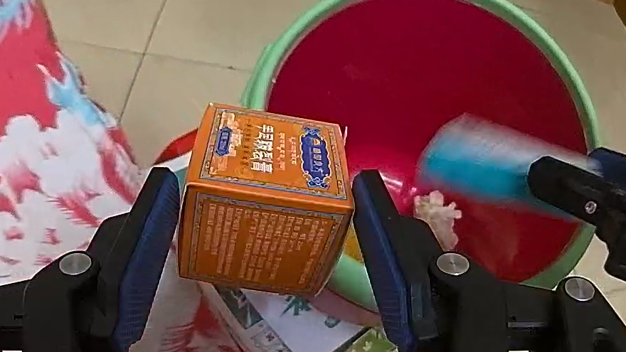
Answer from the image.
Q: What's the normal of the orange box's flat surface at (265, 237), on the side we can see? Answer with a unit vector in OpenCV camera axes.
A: (0.06, 0.65, -0.76)
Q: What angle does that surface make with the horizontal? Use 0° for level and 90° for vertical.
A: 69 degrees
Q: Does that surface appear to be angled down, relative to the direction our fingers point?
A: Yes
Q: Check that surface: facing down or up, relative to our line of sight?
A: Down
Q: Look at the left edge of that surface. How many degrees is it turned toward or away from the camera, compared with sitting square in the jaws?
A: 2 degrees away
